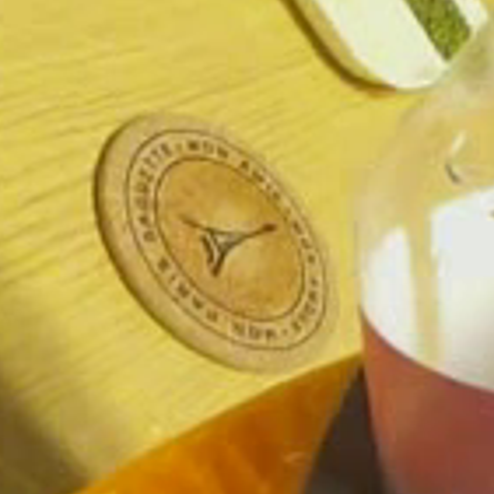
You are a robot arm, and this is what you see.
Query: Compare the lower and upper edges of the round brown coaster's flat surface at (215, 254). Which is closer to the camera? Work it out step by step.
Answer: Normal (right, down, forward): [0.62, -0.45, -0.64]
Result: the lower edge
